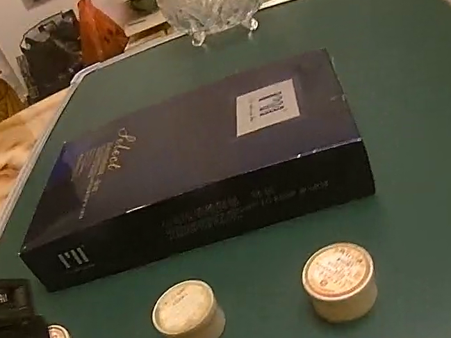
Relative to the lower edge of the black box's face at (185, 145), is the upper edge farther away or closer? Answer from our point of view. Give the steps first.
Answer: Normal (right, down, forward): (-0.36, -0.76, -0.54)
Result: farther away
